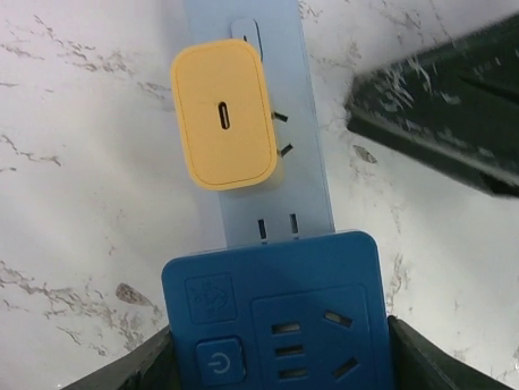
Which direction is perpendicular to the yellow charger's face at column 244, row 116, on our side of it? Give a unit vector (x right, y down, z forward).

[-0.06, -0.07, -1.00]

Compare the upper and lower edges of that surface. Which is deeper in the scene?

Upper.

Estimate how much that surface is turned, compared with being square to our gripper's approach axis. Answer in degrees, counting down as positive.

-45

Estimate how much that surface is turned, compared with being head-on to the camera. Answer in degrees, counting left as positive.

5

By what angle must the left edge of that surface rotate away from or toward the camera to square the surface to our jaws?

Turn it 1° away from the camera.

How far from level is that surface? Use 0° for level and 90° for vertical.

17°.

